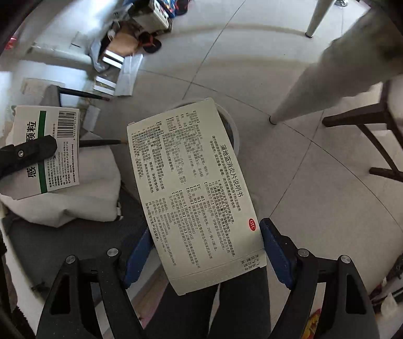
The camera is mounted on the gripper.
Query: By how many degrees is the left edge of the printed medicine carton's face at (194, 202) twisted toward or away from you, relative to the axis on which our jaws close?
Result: Toward by 4°
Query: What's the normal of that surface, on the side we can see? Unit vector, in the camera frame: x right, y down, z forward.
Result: [0.03, -0.20, -0.98]
